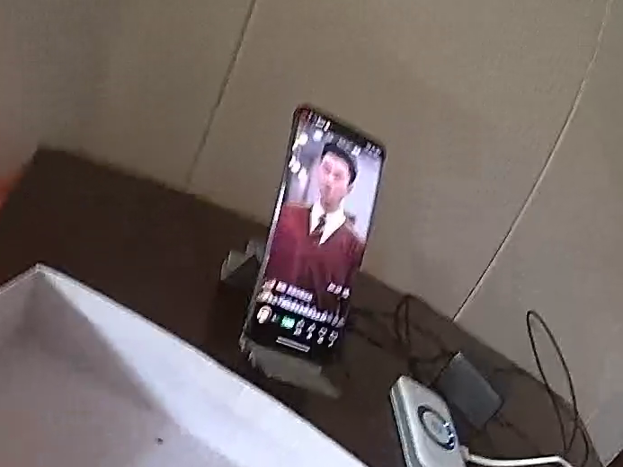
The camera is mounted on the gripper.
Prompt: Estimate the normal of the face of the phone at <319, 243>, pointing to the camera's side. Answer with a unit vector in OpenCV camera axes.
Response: (0.49, 0.02, -0.87)

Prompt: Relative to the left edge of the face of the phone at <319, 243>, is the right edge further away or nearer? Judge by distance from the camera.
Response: Further away.

